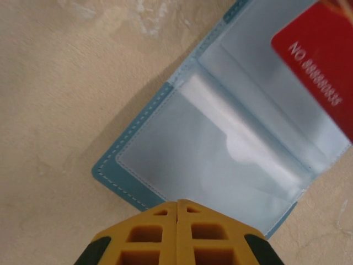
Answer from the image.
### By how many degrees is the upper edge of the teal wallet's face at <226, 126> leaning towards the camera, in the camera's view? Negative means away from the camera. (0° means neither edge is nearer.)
7

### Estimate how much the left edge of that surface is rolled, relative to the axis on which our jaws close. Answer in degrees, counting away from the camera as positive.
-4

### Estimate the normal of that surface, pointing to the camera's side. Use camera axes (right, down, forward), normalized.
x=0.07, y=0.15, z=-0.99

